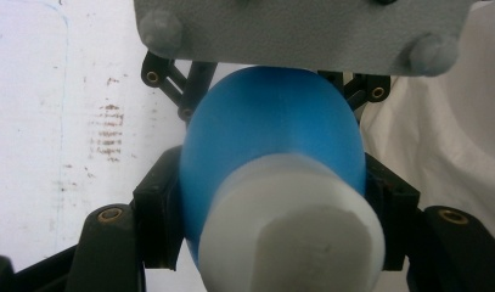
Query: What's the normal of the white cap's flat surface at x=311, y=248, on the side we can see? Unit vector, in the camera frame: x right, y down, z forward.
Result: [0.09, 0.22, -0.97]
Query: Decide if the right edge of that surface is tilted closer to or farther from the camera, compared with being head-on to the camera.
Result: farther
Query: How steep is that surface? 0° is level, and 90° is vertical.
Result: 8 degrees
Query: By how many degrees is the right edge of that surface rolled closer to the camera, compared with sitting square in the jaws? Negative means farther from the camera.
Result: -3
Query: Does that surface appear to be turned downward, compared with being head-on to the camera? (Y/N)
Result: Y
